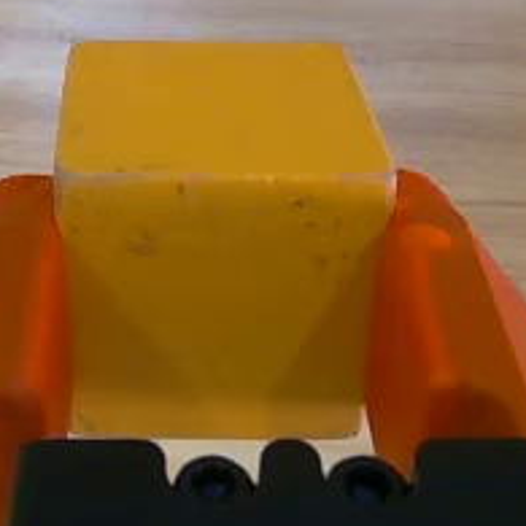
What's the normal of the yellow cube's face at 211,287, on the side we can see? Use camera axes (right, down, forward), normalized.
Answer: [0.06, 0.58, -0.82]
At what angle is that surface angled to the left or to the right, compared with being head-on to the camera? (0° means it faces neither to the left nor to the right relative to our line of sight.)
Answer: 1 degree to the right.
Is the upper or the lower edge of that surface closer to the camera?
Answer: The upper edge.
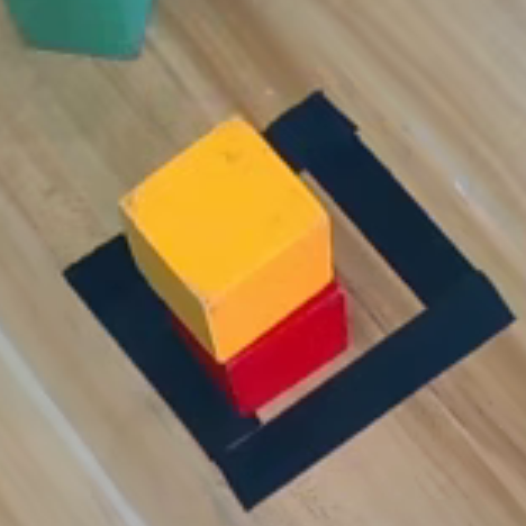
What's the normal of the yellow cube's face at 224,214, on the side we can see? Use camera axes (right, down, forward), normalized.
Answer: [-0.08, -0.46, -0.89]
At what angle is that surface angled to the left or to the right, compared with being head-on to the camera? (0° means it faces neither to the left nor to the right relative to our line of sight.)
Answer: 7 degrees to the left.
